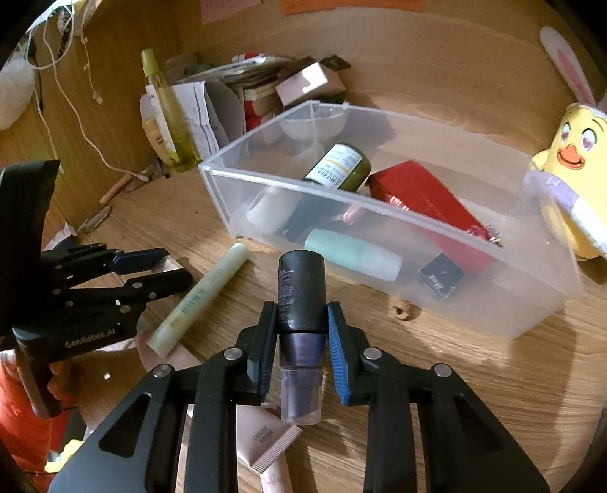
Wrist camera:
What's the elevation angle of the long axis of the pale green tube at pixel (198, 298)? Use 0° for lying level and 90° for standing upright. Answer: 6 degrees
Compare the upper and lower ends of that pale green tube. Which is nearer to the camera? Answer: the lower end
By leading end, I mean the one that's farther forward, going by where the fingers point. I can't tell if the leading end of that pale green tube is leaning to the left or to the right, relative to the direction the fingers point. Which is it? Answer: right
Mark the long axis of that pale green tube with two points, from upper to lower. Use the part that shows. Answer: (245, 246) and (154, 351)
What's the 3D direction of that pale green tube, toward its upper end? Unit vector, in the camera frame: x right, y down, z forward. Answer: x=0.46, y=-0.63, z=0.63
